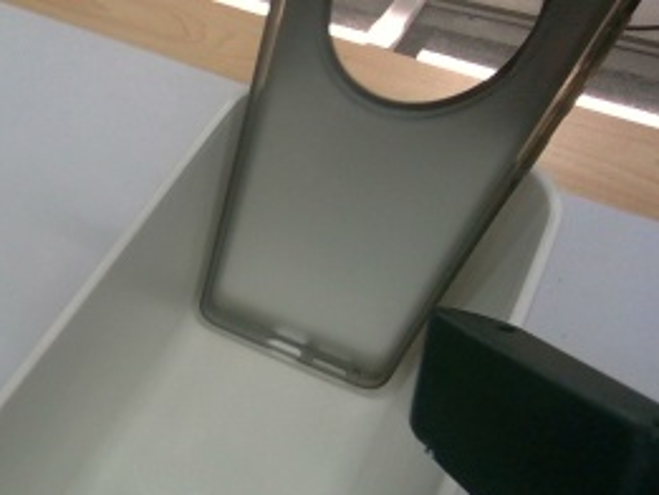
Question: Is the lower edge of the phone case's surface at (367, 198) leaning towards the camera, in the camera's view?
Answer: no

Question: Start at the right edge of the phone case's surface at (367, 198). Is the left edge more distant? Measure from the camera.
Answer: yes

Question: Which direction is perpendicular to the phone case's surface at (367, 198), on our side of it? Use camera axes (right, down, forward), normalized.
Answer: x=-0.22, y=0.48, z=-0.85

